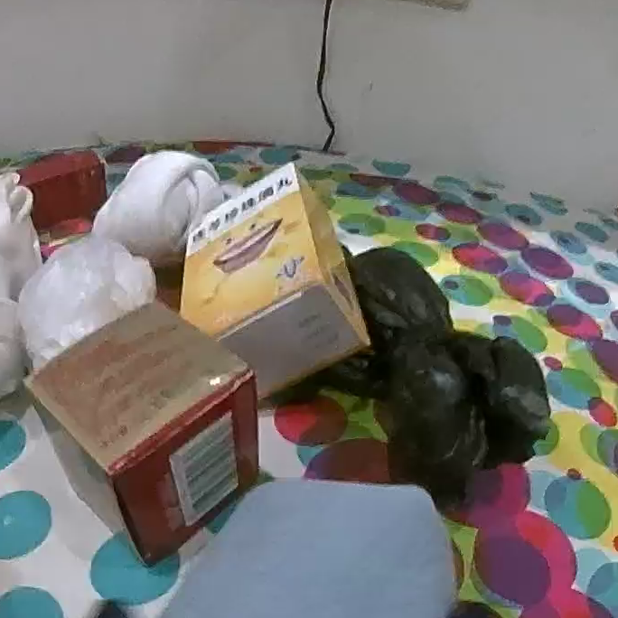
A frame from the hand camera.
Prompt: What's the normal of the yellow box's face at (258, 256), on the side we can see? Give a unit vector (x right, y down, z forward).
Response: x=-0.50, y=-0.65, z=-0.57

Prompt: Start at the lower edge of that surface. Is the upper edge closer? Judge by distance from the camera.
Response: No.

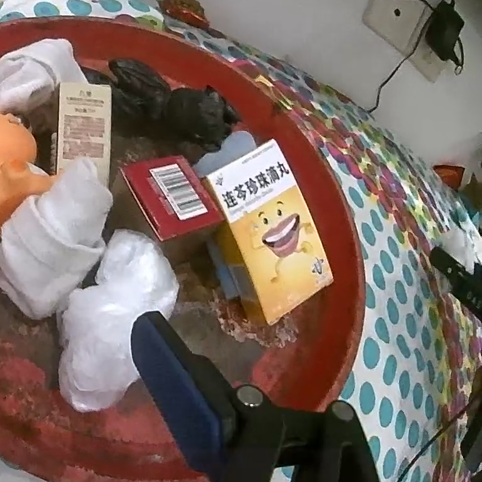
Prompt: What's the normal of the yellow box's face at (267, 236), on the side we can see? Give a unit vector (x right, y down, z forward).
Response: x=0.35, y=-0.08, z=-0.93

